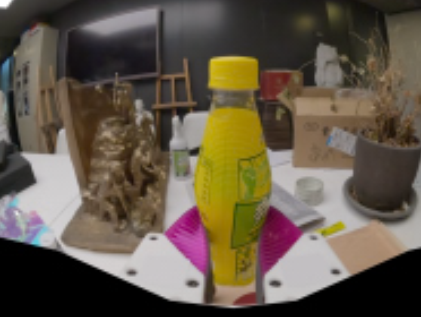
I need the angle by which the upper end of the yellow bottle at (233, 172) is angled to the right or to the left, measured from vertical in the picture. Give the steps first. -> Ends: upper (234, 57); lower (232, 284)
Result: 0 degrees.
